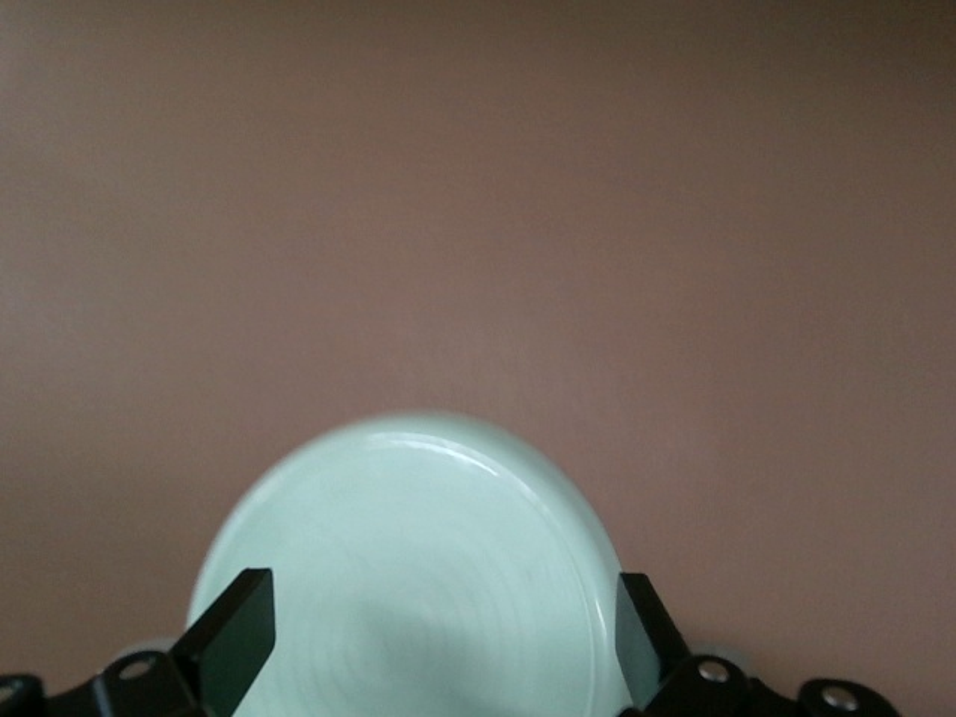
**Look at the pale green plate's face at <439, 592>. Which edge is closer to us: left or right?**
right

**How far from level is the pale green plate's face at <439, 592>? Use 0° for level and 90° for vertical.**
1°

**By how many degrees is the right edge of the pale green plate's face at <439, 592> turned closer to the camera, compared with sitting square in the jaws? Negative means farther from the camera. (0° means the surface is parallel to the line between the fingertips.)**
8

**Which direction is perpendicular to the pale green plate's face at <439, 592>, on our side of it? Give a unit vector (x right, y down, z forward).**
x=-0.15, y=-0.27, z=-0.95

